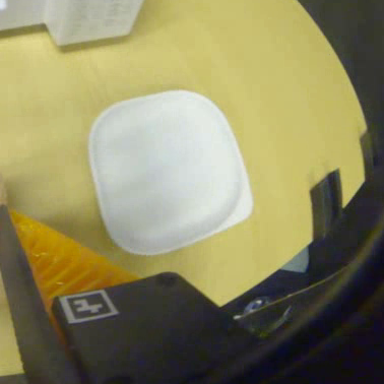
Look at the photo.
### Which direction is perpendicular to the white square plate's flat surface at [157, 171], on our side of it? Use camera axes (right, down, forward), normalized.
(0.50, -0.14, -0.85)

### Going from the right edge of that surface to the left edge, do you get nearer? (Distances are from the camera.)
yes

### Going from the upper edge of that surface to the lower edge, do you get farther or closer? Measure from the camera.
closer

